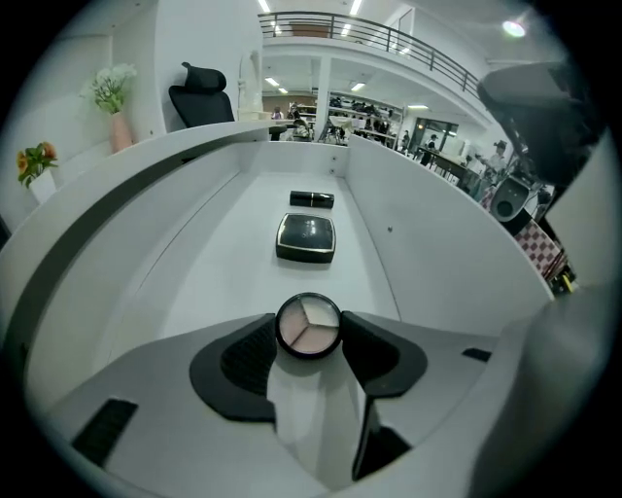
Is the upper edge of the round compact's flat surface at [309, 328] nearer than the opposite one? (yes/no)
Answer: no
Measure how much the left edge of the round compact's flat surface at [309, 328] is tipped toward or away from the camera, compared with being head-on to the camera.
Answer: 2 deg toward
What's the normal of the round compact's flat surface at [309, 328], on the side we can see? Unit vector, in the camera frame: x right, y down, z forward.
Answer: (0.05, -0.67, -0.74)
